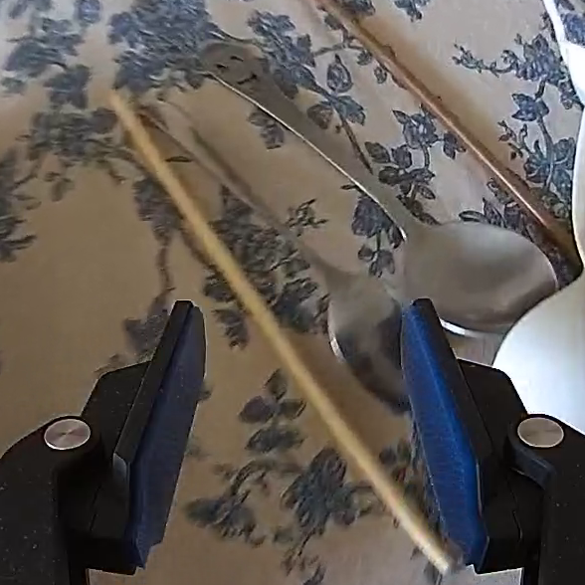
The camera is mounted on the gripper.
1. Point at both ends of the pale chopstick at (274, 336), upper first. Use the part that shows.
(113, 90) and (451, 569)
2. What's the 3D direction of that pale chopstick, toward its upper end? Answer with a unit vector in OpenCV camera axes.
(-0.56, -0.78, 0.29)
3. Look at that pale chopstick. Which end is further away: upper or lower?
upper
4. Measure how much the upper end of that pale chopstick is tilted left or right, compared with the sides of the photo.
35 deg left
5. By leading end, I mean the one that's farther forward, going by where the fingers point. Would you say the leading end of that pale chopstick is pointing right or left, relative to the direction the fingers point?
left
